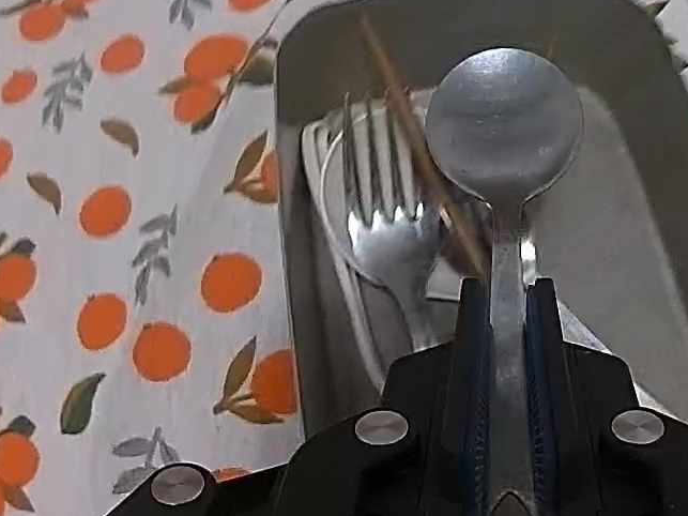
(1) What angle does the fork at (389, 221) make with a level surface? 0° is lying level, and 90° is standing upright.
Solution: 18 degrees
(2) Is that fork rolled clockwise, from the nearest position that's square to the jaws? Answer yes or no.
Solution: no
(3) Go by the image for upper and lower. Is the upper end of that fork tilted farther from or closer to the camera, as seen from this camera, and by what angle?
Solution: 7 degrees farther
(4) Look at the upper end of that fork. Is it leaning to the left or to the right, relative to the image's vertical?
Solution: left
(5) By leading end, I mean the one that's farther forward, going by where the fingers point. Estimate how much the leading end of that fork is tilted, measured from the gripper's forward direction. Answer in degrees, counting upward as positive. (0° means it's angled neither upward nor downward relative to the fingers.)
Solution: 62
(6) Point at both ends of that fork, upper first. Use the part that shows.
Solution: (362, 92) and (421, 349)
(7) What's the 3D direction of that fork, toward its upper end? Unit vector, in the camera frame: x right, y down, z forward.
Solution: [-0.21, -0.97, 0.08]
